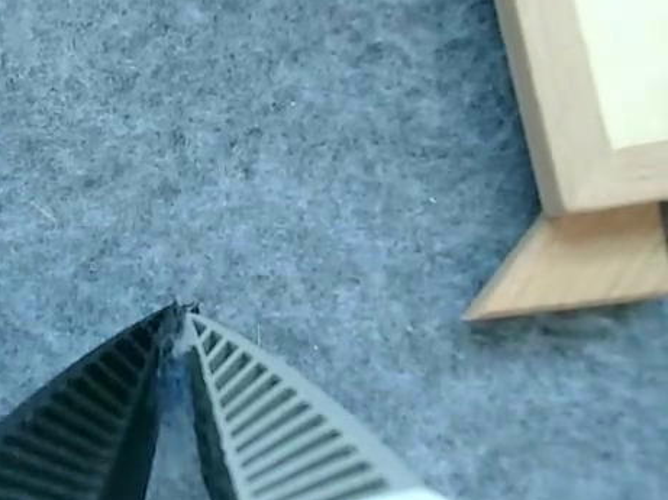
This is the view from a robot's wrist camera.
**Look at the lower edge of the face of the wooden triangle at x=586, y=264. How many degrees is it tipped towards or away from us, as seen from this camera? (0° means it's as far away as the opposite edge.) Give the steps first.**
Normal (right, down, forward): x=0.03, y=-0.08, z=-1.00
Result: 4 degrees towards us.

